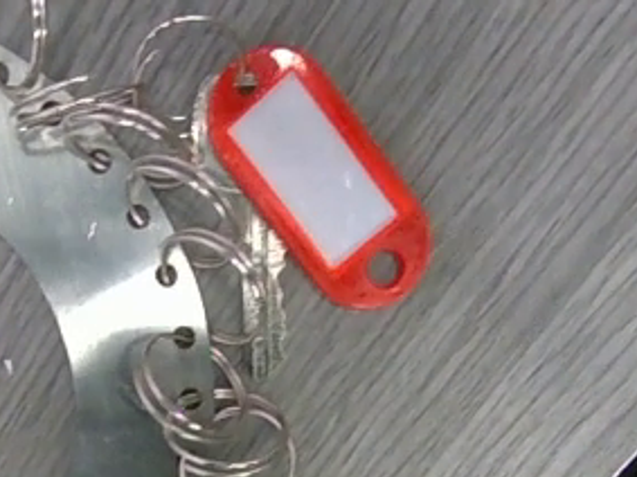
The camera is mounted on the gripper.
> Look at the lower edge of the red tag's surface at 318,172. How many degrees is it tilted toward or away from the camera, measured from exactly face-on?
4° toward.
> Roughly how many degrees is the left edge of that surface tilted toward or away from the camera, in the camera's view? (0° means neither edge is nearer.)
0°.
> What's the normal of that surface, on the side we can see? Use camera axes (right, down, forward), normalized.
(0.01, 0.00, -1.00)
